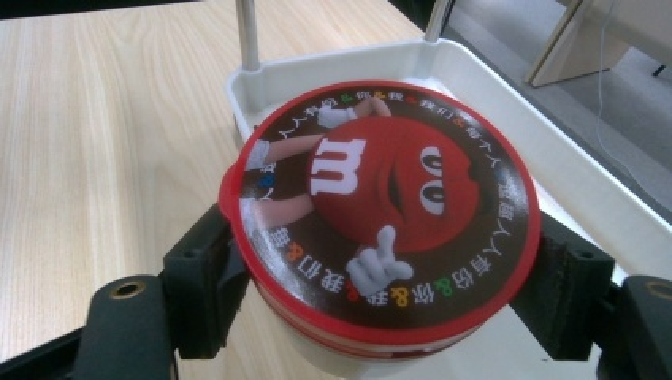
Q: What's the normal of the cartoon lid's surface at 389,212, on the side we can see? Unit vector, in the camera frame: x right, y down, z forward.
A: (0.04, -0.52, -0.85)
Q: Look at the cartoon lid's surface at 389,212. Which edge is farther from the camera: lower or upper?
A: upper
